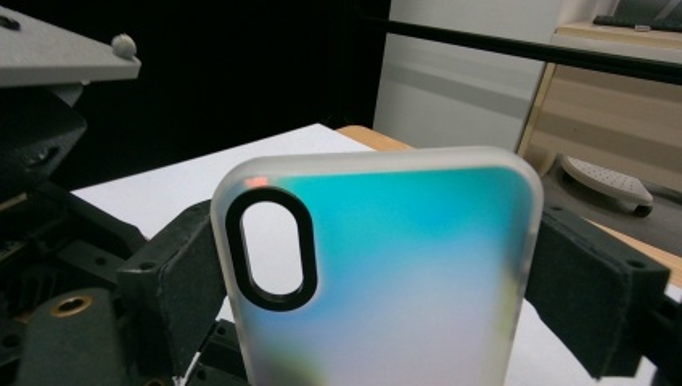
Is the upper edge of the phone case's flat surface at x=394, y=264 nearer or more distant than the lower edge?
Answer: Nearer.
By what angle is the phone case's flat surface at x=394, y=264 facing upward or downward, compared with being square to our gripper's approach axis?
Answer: Downward by 6°.
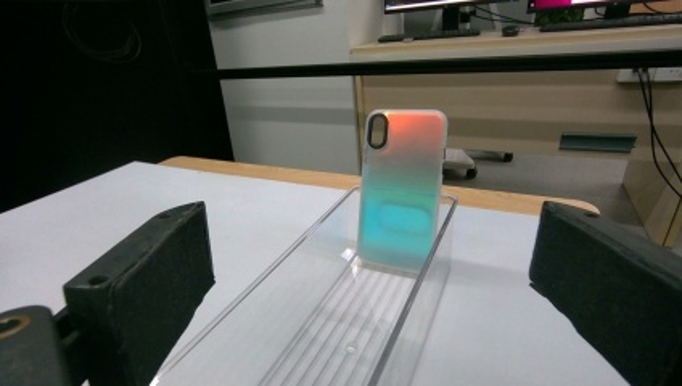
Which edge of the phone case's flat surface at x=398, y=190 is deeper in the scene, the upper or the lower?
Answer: The lower edge.
